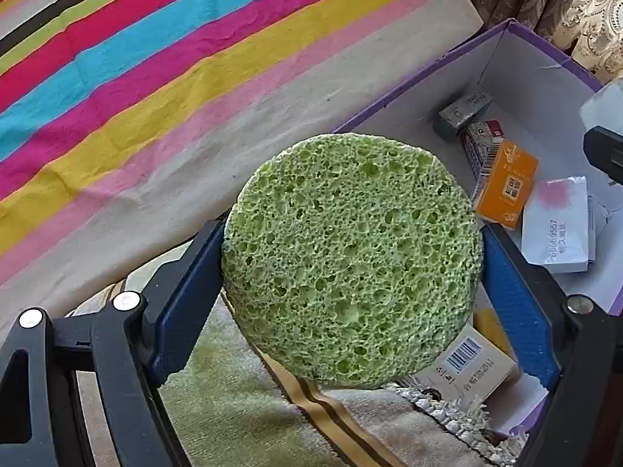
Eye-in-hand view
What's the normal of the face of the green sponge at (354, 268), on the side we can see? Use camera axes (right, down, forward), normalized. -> x=-0.12, y=-0.09, z=-0.99
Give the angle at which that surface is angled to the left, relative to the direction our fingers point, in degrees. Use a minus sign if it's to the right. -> 2
